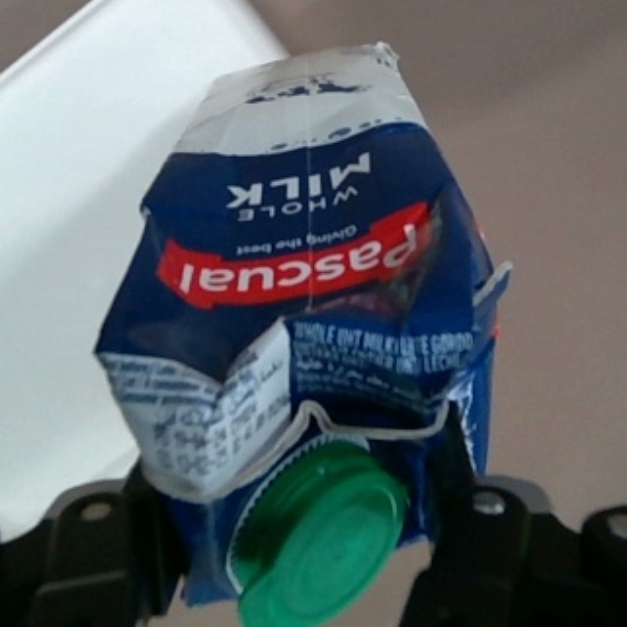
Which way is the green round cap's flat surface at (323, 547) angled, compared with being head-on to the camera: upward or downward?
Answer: downward
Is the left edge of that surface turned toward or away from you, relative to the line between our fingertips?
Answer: toward me
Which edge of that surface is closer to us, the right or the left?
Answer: the left edge
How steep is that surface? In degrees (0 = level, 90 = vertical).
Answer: 18°
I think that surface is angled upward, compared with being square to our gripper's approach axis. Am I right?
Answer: nope
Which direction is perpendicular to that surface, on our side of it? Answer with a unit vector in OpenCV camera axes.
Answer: x=0.39, y=0.40, z=-0.83
